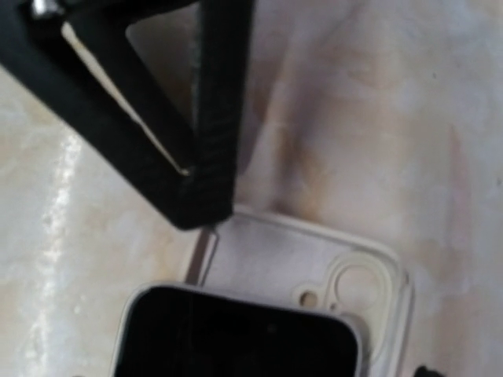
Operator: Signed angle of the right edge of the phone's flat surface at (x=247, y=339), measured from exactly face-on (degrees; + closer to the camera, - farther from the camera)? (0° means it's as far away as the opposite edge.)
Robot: -5
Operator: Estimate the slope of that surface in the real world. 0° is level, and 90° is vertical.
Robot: 2°
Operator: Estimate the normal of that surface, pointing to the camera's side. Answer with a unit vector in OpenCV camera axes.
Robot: (0.09, -0.30, -0.95)
